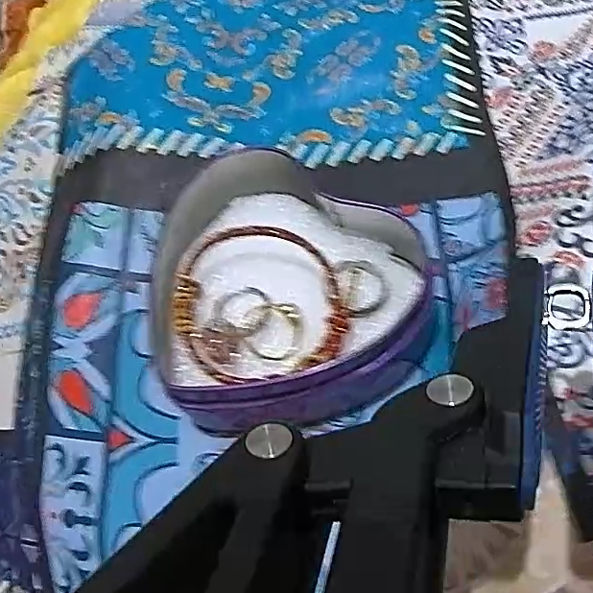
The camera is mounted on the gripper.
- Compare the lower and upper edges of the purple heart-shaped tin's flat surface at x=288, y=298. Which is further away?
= Upper
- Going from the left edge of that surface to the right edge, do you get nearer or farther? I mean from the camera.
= Nearer
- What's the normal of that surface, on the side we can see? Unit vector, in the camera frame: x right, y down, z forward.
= (-0.22, -0.54, -0.81)
